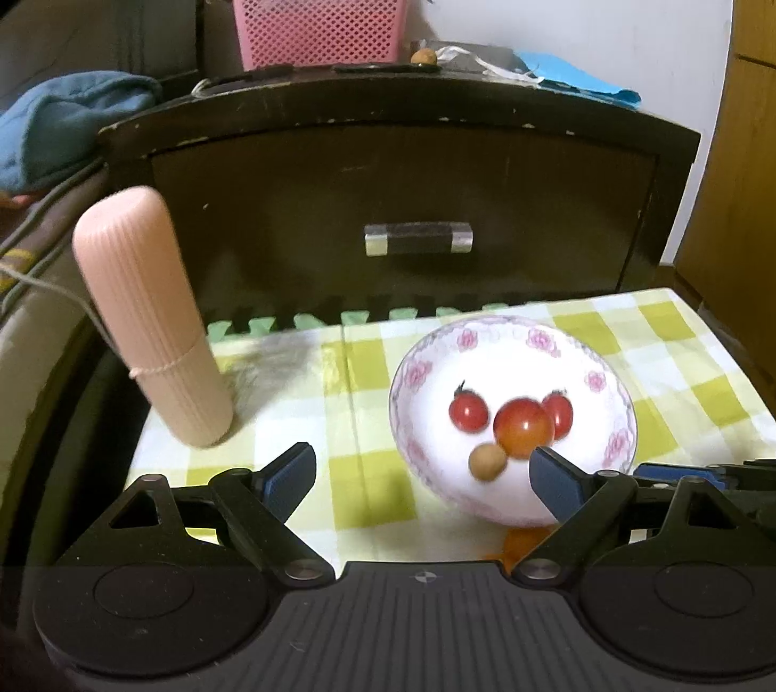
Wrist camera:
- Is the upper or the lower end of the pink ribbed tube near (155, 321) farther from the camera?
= lower
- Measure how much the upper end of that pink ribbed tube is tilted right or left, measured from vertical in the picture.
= left by 21 degrees
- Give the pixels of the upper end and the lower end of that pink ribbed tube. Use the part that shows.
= (115, 194) and (213, 443)
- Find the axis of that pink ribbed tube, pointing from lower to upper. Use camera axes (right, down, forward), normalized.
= [0.02, -0.74, -0.67]
